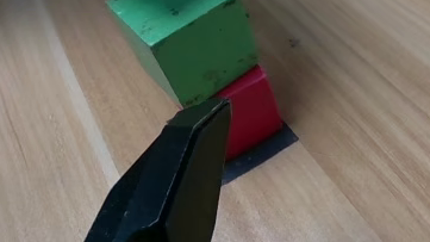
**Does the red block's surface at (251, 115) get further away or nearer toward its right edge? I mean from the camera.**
Further away

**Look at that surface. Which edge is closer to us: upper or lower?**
Upper

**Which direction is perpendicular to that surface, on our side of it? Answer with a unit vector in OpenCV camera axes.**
(0.38, 0.57, -0.72)

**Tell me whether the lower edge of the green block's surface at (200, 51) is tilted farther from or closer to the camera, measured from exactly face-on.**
Farther

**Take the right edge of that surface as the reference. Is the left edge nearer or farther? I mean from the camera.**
Nearer

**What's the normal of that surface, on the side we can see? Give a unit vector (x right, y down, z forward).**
(0.49, 0.55, -0.67)

